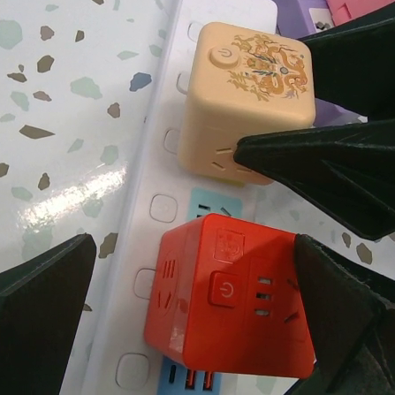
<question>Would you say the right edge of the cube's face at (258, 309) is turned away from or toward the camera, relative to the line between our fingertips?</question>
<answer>away</answer>
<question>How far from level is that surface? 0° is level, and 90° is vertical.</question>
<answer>1 deg</answer>
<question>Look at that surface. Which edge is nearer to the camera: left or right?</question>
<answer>the left edge</answer>
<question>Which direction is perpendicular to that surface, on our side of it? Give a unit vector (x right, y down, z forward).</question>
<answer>[0.33, -0.21, -0.92]</answer>
